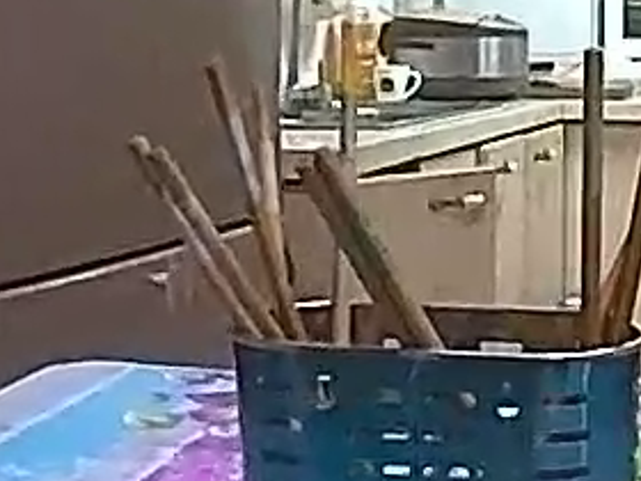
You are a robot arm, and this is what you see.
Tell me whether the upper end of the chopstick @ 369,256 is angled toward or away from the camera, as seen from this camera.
Toward the camera.

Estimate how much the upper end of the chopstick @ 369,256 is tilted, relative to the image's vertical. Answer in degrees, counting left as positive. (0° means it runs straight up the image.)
32

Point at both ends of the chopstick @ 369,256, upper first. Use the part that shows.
308,157 and 431,355

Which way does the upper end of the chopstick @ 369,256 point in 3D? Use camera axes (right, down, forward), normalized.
[-0.50, -0.80, -0.34]

